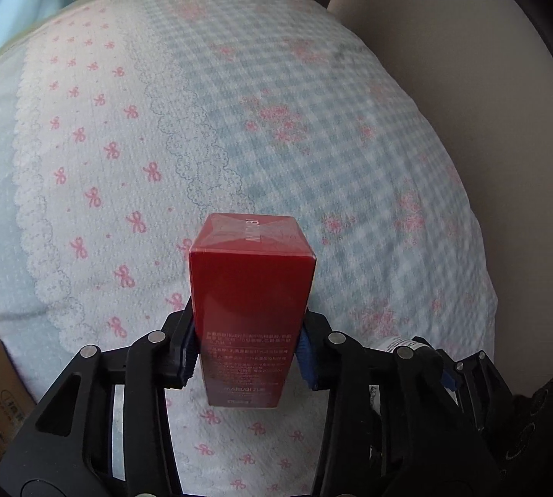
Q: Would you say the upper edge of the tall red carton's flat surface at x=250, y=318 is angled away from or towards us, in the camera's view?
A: Towards.
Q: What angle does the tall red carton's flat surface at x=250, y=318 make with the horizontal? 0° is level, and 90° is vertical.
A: 33°.
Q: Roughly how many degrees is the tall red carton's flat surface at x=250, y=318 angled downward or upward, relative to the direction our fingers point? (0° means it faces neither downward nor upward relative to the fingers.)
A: 6° down.
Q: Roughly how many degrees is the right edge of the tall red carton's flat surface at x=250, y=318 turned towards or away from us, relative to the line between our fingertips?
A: 1° towards.
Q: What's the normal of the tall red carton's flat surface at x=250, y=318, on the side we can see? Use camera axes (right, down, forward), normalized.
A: (0.11, 0.42, -0.90)
